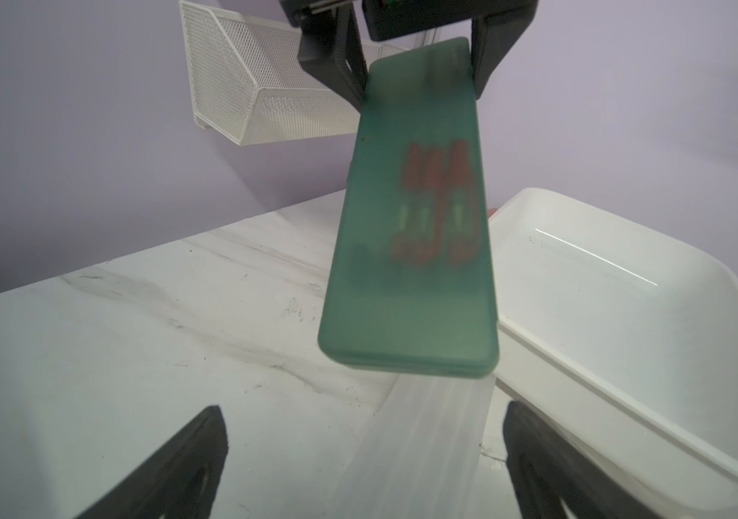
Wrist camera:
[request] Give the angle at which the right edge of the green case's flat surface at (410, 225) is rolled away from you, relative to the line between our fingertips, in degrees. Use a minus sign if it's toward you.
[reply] -15
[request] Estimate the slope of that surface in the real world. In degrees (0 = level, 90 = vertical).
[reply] 34°.
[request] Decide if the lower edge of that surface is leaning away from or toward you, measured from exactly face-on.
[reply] Toward me.
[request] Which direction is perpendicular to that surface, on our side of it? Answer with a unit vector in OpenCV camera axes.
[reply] x=-0.23, y=-0.47, z=-0.85
